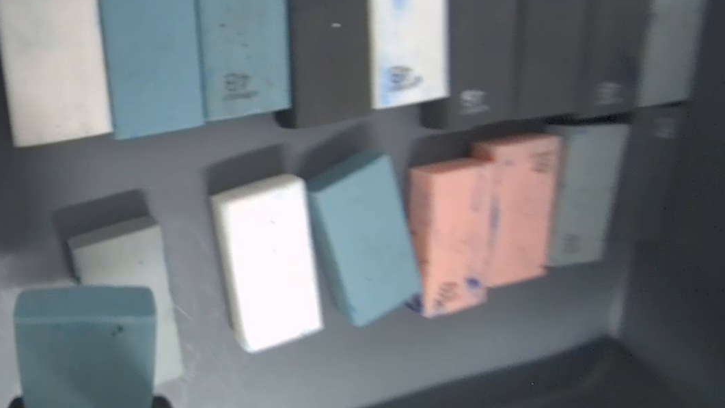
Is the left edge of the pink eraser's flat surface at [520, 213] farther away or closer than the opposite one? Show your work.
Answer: Normal (right, down, forward): [0.68, 0.26, -0.69]
Result: Closer.
